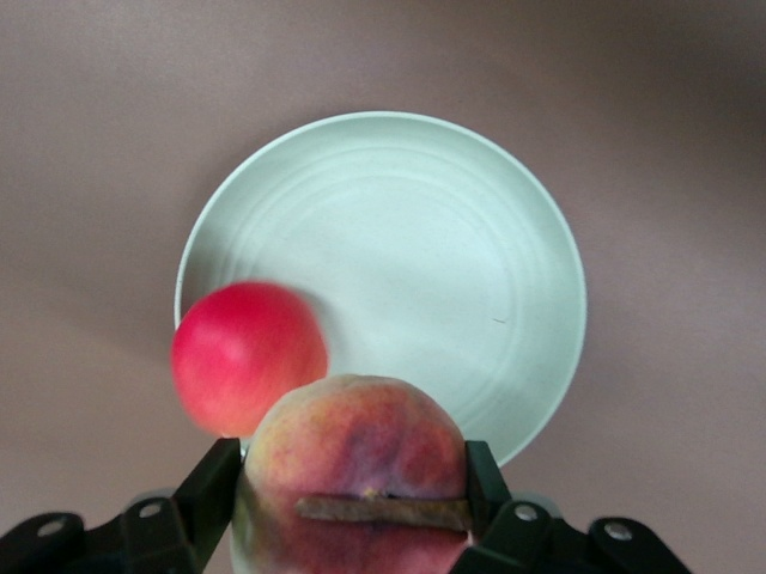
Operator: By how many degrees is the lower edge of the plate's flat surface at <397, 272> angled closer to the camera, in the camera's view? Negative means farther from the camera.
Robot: -12
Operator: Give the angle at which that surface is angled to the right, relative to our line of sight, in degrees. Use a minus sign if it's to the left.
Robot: 3
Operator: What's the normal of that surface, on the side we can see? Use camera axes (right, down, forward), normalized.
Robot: x=0.03, y=0.24, z=-0.97
